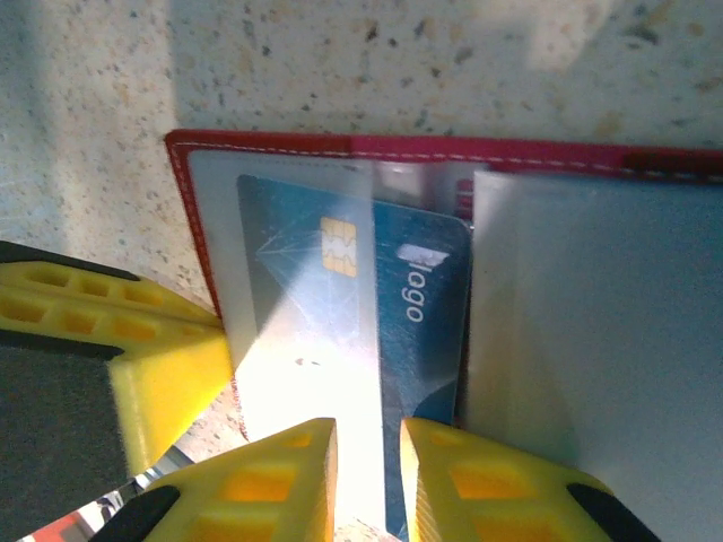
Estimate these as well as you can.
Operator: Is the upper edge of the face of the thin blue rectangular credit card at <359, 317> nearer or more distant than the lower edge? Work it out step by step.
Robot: Normal (right, down, forward): (-0.61, 0.34, -0.71)
Result: nearer
